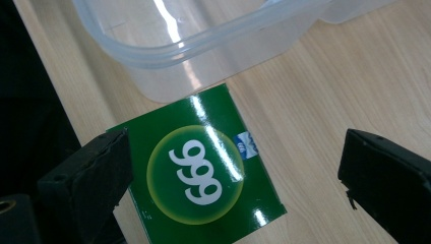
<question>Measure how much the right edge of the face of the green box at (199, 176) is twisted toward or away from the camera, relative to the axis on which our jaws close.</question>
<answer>Away by 3 degrees</answer>
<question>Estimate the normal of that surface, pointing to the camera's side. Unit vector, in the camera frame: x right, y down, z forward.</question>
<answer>[0.07, -0.18, -0.98]</answer>
